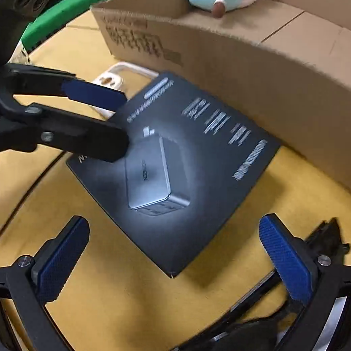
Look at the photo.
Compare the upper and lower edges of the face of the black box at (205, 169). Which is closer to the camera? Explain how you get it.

Normal (right, down, forward): [-0.15, -0.33, -0.93]
Result: Lower.

